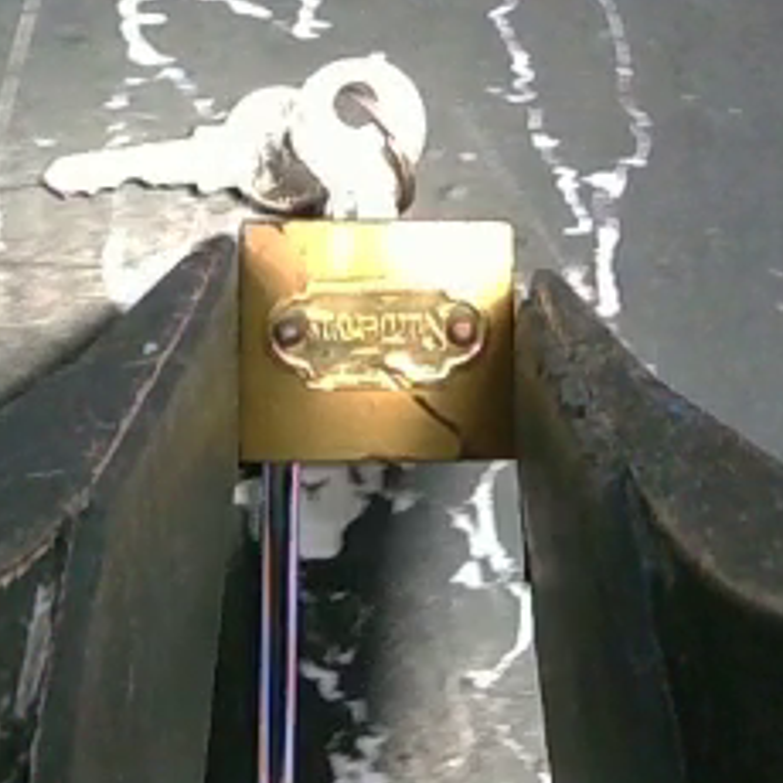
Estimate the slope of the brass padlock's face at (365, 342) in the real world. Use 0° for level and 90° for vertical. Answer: 26 degrees.
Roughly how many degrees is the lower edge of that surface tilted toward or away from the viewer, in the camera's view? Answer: 9 degrees away from the viewer.
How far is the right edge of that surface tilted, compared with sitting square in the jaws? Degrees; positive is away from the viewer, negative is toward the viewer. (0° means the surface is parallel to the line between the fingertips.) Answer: -1
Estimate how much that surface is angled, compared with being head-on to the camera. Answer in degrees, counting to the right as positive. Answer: -3
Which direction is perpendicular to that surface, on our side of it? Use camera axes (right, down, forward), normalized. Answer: [-0.03, 0.20, -0.98]
